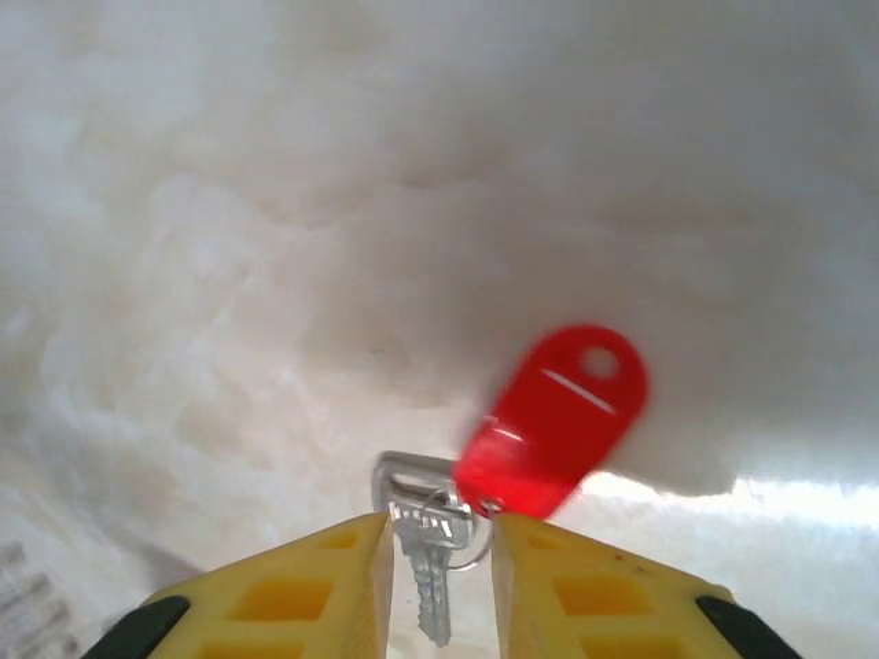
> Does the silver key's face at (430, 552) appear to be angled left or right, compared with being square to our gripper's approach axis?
left
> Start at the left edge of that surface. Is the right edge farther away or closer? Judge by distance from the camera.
closer
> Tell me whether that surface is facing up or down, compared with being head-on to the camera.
down
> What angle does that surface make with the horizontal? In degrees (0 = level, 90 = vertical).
2°
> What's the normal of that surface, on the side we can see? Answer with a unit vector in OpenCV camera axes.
[-0.38, 0.36, -0.85]
